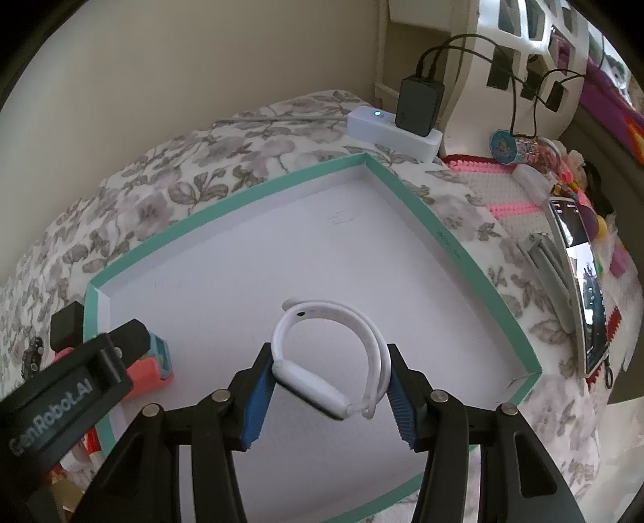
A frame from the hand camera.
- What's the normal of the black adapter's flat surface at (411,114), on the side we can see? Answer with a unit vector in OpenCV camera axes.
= x=-0.50, y=0.75, z=-0.43
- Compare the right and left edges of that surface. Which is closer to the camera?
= the right edge
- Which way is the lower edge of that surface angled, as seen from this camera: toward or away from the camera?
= away from the camera
